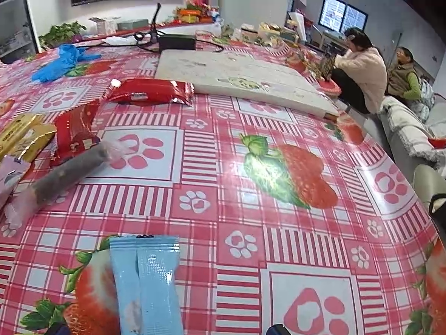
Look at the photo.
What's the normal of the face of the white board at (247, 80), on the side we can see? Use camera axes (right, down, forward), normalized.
[0.18, -0.73, -0.66]

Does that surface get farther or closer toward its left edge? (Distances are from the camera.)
closer

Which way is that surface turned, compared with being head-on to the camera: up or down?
up

